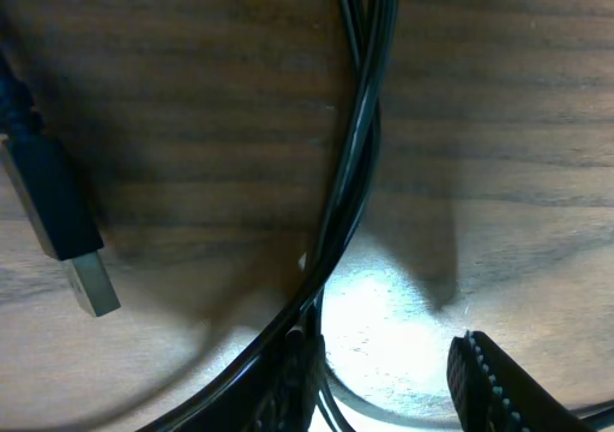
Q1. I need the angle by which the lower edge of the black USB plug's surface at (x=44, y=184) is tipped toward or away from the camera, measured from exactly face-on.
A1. Away from the camera by 6°.

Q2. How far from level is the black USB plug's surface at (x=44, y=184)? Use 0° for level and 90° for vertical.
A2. 33°.

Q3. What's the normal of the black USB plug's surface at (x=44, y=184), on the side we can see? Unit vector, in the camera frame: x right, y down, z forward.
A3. x=0.52, y=0.16, z=-0.84

